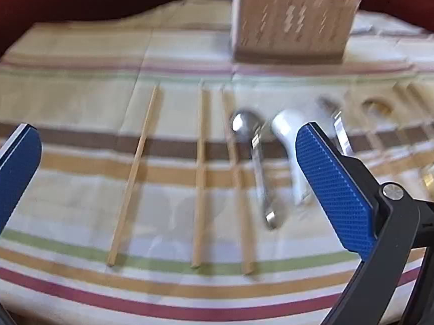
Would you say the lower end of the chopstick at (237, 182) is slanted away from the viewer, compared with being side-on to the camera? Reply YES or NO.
NO
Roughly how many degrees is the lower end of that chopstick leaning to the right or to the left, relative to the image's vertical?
to the right by 9°
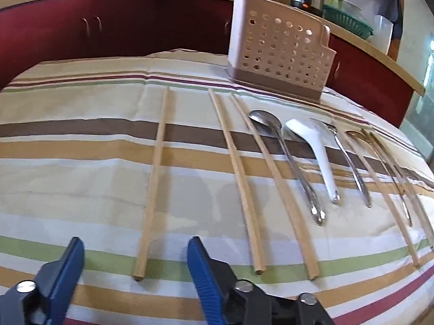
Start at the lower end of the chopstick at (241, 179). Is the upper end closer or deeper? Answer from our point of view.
deeper
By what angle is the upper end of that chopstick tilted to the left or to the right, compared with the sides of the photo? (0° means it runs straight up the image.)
to the left by 15°
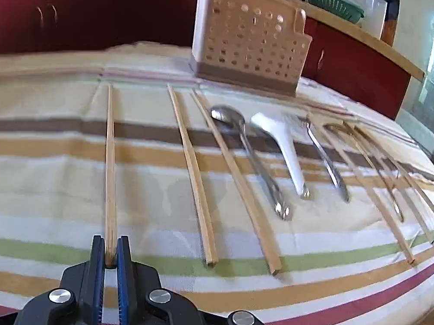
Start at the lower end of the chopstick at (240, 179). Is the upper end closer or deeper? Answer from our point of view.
deeper
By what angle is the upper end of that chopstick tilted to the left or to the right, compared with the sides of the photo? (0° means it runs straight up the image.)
to the left by 26°
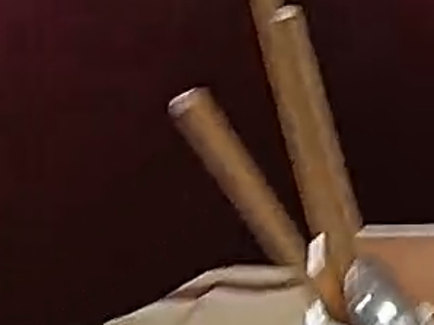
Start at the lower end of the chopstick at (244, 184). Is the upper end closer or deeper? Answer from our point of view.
closer
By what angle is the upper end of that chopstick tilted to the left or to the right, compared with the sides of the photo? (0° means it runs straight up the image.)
to the left by 33°
